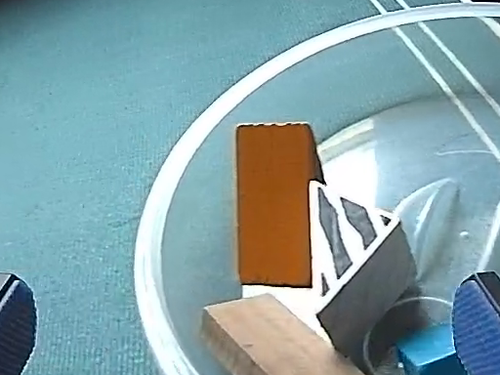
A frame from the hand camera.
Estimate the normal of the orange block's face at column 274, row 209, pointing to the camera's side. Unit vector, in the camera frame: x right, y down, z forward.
(-0.29, 0.04, -0.96)
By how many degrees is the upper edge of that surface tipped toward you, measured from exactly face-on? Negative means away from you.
5
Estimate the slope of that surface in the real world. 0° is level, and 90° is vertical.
47 deg.
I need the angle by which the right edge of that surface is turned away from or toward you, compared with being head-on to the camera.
15 deg toward.
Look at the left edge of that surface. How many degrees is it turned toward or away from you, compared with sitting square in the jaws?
17 deg away.
